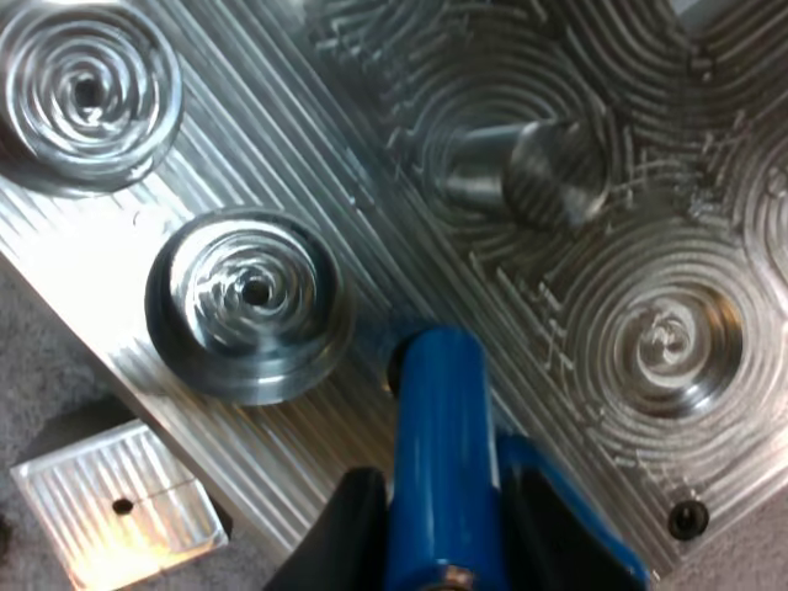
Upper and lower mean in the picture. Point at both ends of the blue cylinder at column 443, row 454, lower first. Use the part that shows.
column 451, row 590 and column 435, row 328
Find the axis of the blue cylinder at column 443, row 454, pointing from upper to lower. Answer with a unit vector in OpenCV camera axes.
x=-0.03, y=0.35, z=-0.94
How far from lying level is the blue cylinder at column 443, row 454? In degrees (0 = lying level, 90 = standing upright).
77°
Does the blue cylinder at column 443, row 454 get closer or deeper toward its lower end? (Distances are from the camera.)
closer
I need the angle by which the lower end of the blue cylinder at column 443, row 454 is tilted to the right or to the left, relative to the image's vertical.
right by 3°
